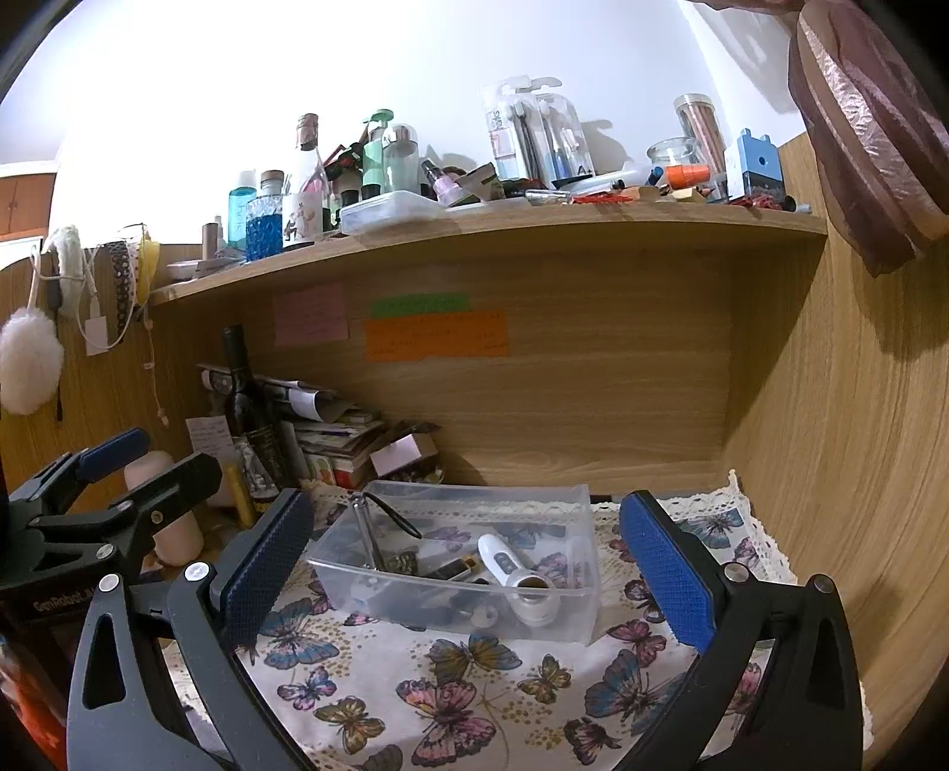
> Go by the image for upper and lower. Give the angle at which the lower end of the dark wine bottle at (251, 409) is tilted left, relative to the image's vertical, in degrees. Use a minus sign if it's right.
-19
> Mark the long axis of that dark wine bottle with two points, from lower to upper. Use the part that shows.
(283, 490) and (226, 327)
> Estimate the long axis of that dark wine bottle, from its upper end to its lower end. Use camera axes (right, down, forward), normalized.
x=0.30, y=0.95, z=0.14
